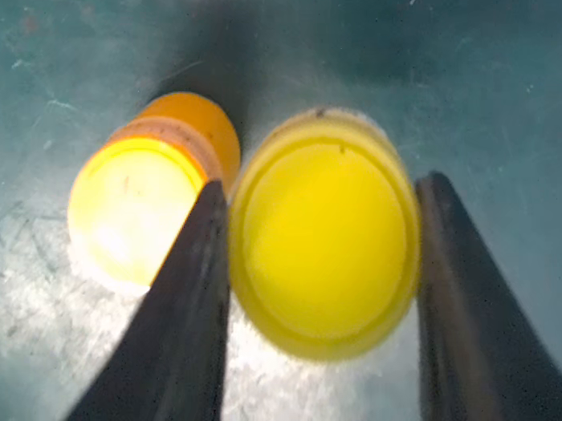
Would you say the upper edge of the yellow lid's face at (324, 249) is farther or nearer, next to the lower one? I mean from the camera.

Nearer

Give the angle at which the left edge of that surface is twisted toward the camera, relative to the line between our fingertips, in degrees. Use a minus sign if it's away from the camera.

-3

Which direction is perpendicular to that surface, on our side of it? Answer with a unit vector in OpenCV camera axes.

[-0.11, 0.37, -0.92]

